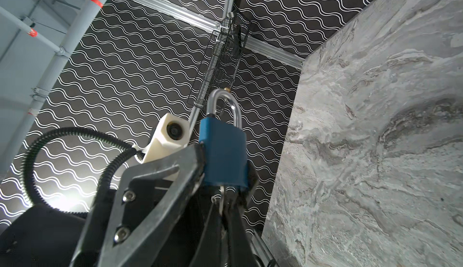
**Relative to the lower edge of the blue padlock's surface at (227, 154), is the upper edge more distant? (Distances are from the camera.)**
yes

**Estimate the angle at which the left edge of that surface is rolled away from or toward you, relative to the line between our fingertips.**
34° toward

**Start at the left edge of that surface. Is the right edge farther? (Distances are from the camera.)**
yes

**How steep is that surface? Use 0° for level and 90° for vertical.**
69°

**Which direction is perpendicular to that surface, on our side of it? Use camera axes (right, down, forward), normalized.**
x=0.60, y=-0.29, z=-0.75

